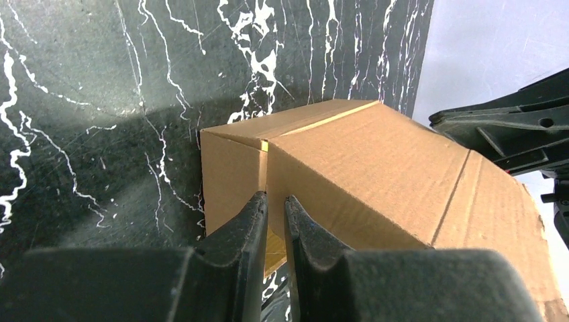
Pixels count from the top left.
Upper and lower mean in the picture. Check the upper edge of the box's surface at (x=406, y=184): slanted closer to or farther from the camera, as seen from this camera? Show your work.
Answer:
Normal (right, down, forward): [0.31, -0.81, -0.50]
Result: Farther.
